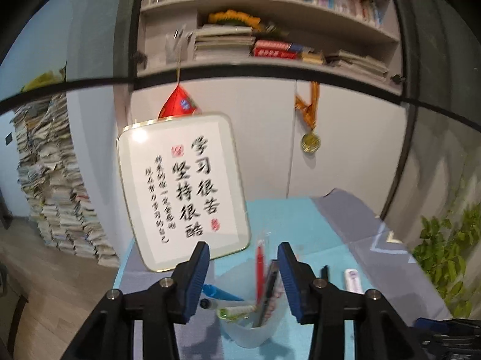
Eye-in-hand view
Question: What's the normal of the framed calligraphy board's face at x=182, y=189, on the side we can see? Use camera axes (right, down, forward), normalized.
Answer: x=0.33, y=-0.02, z=-0.94

